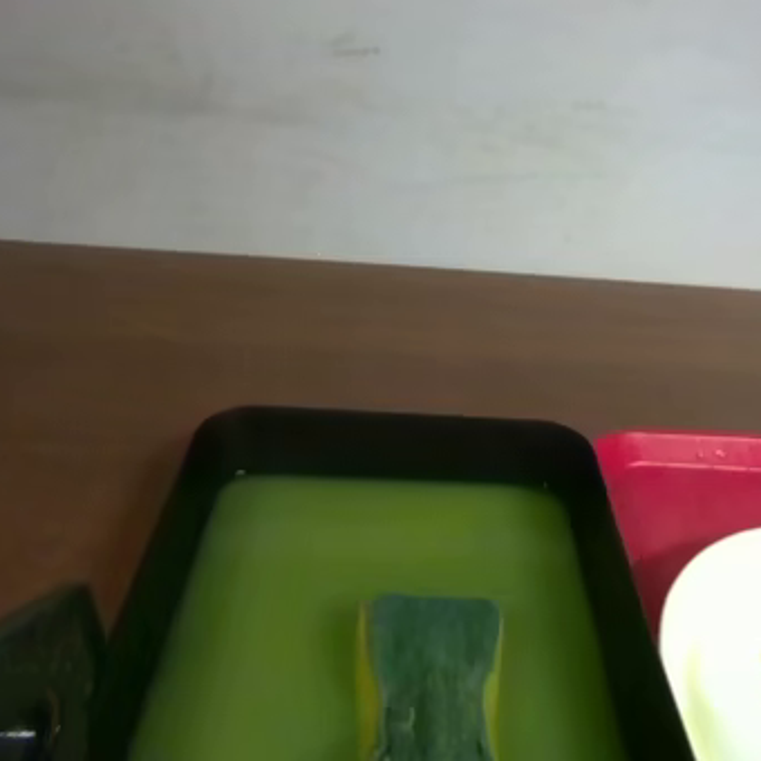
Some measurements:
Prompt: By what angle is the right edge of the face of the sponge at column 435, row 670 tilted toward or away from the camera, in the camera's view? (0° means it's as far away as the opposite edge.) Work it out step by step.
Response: Normal (right, down, forward): [0.01, -0.82, -0.57]
Result: 3 degrees away from the camera

